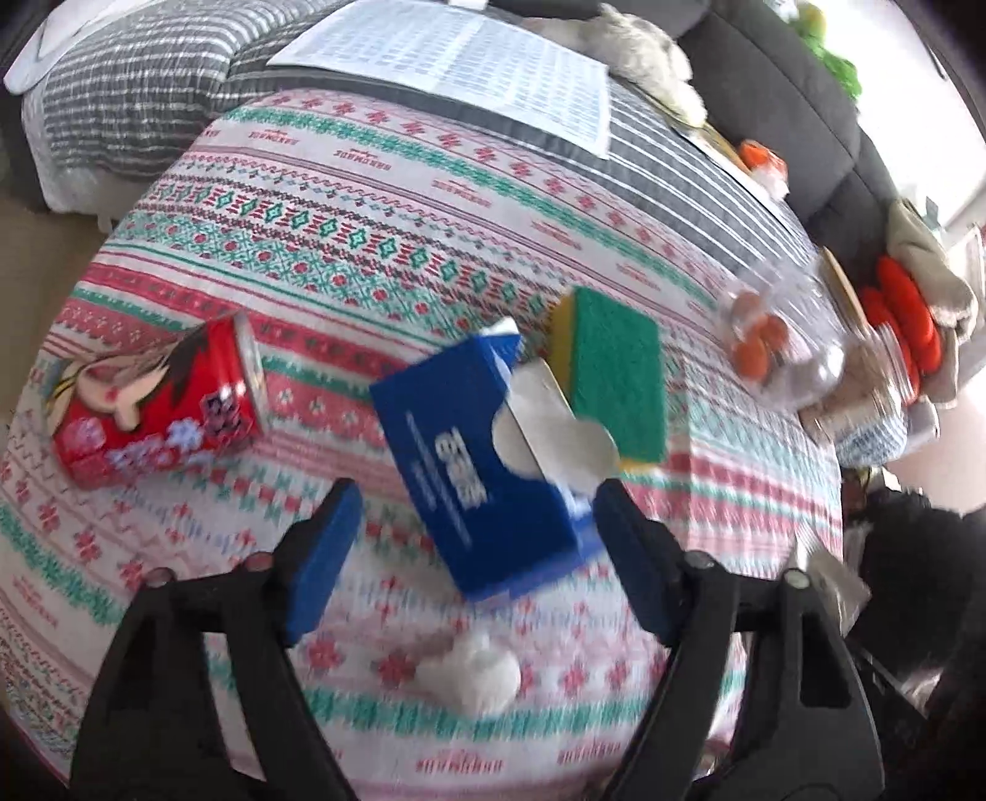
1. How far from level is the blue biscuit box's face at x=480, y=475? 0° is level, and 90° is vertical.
31°.
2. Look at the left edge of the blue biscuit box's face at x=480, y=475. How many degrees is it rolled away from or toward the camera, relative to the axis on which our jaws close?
10° away from the camera.
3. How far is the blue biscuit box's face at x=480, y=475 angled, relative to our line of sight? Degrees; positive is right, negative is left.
-8
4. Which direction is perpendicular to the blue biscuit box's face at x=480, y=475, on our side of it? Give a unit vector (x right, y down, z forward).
[-0.11, -0.15, -0.98]
